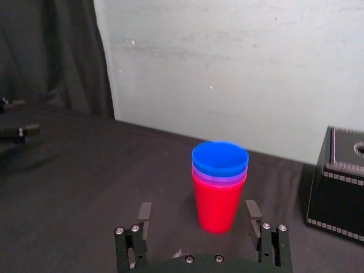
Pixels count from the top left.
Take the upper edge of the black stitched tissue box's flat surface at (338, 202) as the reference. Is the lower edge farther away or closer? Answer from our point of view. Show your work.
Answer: Normal (right, down, forward): (-0.52, 0.40, -0.76)
Result: Farther away
